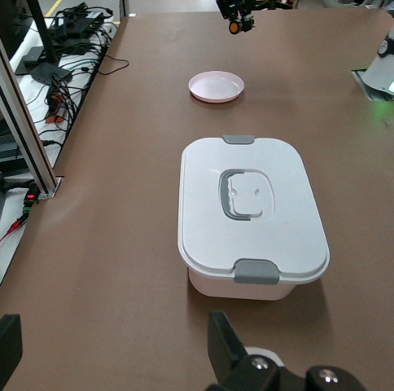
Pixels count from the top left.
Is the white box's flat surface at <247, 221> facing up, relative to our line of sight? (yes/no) Yes
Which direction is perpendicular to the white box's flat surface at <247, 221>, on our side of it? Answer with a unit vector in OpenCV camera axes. (0.05, -0.64, -0.77)
